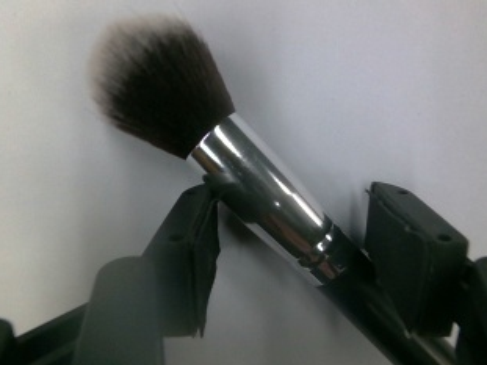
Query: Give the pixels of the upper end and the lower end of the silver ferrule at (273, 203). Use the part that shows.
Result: (209, 132) and (338, 275)
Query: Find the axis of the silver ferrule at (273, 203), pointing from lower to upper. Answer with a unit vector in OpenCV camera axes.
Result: x=-0.67, y=-0.74, z=-0.06
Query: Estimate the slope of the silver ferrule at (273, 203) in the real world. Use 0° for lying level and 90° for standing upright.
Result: 3 deg.
